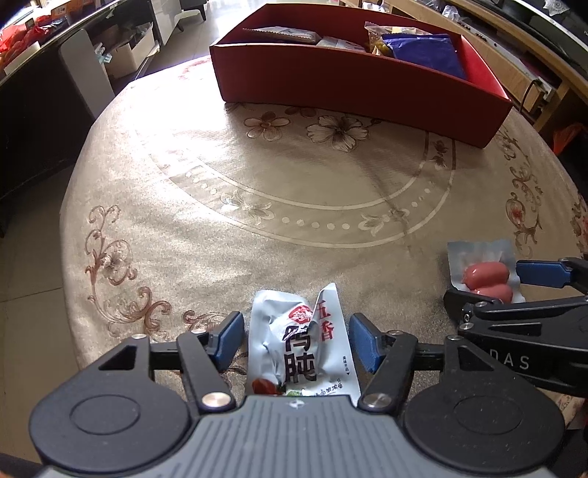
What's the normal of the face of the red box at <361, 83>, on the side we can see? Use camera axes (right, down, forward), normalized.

x=-0.19, y=0.88, z=-0.43

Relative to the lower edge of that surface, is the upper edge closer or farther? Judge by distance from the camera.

closer

